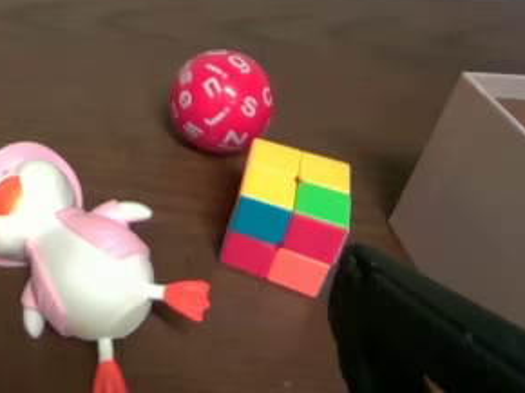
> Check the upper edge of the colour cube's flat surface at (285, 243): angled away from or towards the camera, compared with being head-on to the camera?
Towards
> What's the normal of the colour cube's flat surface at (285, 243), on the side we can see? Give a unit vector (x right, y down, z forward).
x=-0.13, y=0.63, z=-0.76
